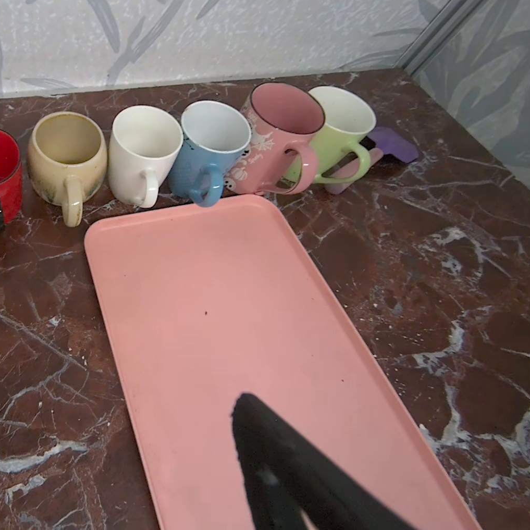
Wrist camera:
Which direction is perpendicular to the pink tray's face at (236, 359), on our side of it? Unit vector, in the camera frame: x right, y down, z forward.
[0.47, -0.46, -0.75]
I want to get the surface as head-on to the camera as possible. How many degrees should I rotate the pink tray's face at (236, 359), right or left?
turn it left by 26 degrees
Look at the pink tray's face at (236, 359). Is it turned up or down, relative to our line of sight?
up
